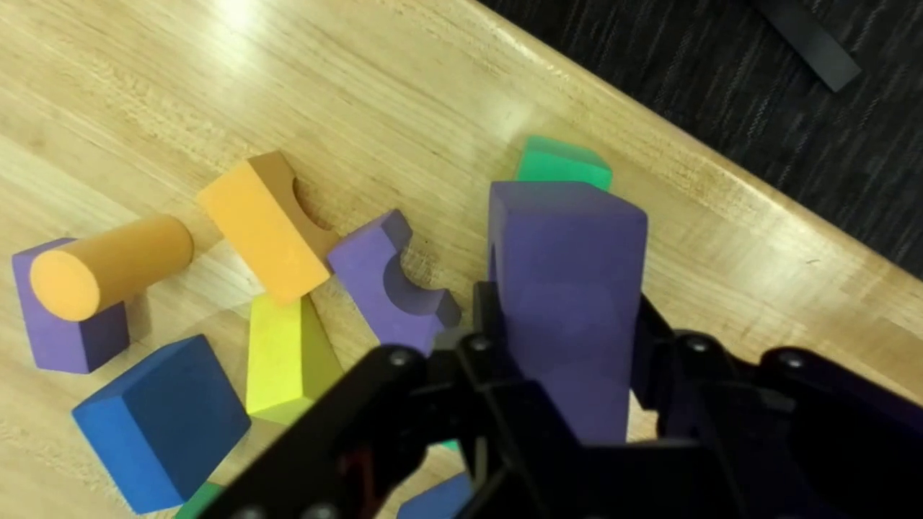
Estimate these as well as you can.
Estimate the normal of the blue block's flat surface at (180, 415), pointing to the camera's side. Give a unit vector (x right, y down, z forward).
(0.92, -0.31, -0.23)
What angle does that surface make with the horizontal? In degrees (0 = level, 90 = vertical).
89 deg.
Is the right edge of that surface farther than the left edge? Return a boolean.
True
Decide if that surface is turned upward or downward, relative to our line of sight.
Up.
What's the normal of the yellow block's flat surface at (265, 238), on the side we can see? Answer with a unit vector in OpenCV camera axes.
(-0.14, 0.27, -0.95)
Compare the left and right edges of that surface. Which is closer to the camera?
Right.
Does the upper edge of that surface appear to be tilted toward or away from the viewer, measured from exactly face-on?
Toward.
